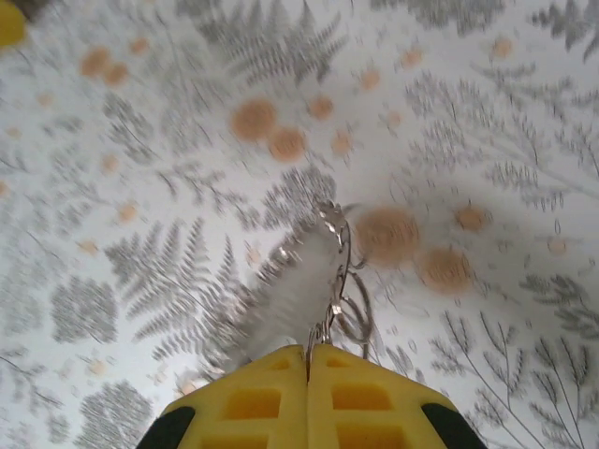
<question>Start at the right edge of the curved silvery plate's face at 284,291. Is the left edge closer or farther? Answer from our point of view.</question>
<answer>Farther.</answer>
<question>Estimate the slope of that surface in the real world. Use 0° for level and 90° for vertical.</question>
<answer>2°.</answer>
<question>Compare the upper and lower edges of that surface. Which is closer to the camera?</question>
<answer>Lower.</answer>
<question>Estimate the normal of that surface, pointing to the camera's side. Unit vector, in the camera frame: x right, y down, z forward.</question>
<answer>[-0.30, -0.34, -0.89]</answer>
